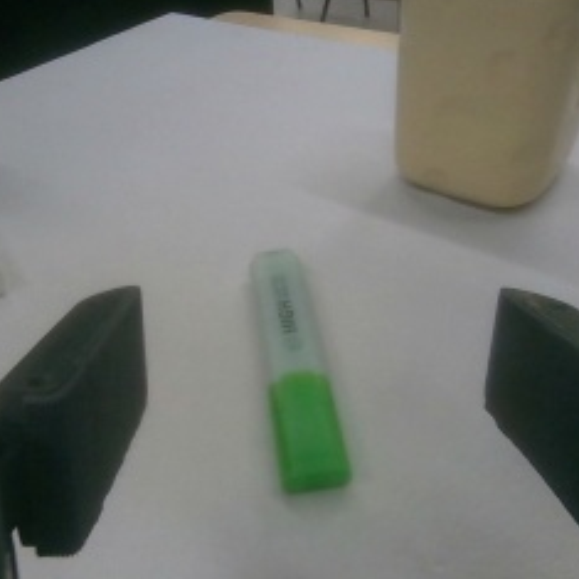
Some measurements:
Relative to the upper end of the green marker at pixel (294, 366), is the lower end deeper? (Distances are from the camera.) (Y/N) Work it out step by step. Ends: lower (319, 489); upper (271, 251)
Axis, upper to lower (right, down, forward): (0.15, 0.67, -0.72)
Result: N
